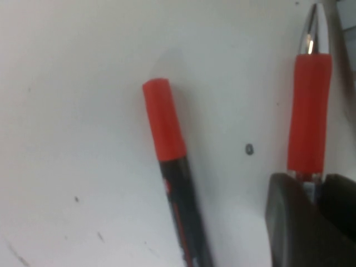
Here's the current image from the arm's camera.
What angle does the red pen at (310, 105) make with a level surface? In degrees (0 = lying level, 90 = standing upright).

8°

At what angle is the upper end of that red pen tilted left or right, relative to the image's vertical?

right by 4°

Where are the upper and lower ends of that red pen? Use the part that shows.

(316, 3) and (304, 200)

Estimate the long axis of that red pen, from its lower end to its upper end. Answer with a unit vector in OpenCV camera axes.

(0.07, -1.00, 0.03)

